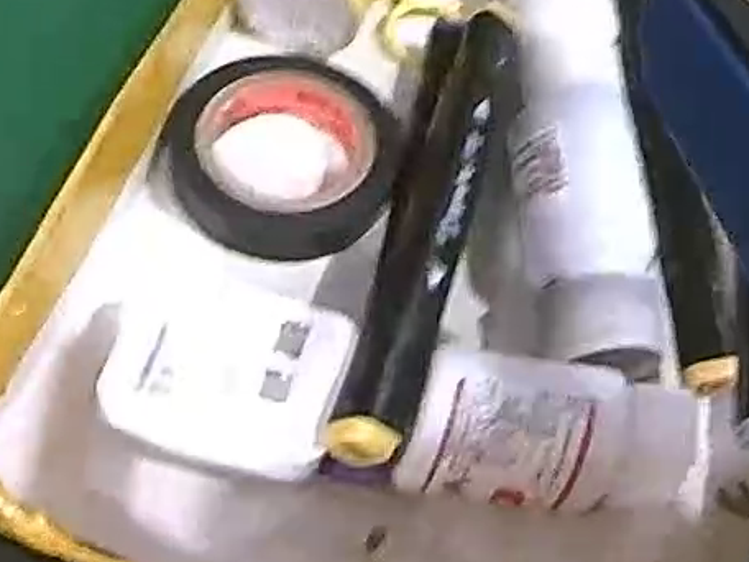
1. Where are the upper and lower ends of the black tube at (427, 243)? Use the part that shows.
(494, 14) and (348, 466)
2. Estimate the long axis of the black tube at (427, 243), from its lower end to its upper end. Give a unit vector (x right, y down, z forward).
x=0.27, y=-0.81, z=0.52
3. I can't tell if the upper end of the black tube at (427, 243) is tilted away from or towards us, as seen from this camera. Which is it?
away
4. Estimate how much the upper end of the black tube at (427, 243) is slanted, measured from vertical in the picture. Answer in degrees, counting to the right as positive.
18
